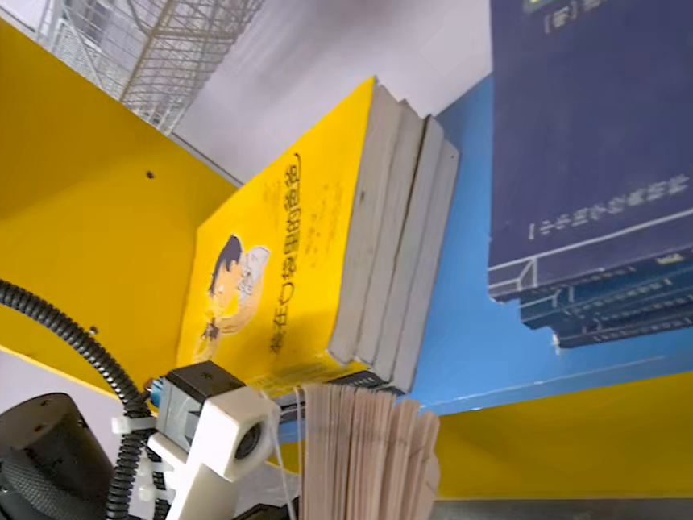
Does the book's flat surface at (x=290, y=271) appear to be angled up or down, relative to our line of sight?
Up
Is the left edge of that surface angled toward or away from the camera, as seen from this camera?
Away
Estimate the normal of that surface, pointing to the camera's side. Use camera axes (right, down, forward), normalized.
(-0.77, -0.40, -0.49)
